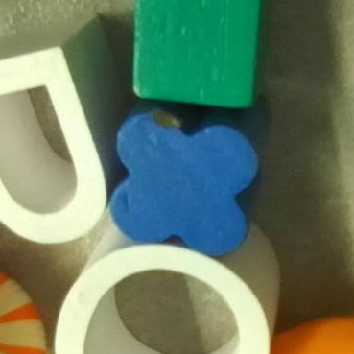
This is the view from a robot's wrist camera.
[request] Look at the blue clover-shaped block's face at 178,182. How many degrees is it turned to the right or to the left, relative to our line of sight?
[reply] 11° left
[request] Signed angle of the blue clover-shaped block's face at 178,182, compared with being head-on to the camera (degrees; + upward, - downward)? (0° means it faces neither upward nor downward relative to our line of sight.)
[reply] -21
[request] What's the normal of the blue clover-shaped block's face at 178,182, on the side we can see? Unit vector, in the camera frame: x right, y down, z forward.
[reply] (-0.19, 0.34, -0.92)
